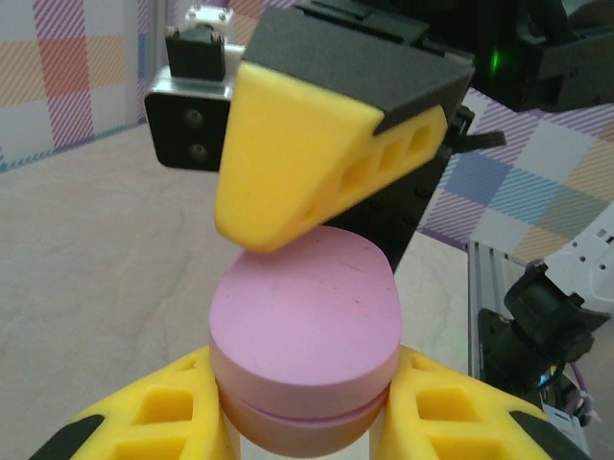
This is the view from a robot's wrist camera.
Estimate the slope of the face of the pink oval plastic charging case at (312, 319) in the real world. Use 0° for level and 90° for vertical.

14 degrees.

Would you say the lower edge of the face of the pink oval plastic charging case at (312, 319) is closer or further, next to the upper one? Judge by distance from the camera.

Closer.

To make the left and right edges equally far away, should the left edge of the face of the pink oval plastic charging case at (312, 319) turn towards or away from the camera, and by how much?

Turn it 2 degrees away from the camera.

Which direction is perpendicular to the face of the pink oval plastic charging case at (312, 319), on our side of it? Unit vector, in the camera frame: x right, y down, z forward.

(0.02, -0.83, -0.55)

